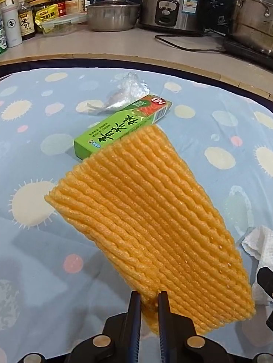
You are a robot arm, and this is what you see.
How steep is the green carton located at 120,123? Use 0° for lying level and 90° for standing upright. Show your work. Ends: left 74,152; right 169,99
Axis, right to left (right, down, forward): (-0.68, 0.55, -0.49)
Up: (0.05, -0.64, -0.77)
Result: 1°.
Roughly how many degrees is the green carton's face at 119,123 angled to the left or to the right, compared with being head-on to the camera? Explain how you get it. Normal (right, down, forward): (0.08, -0.59, -0.81)
Result: 2° to the right.
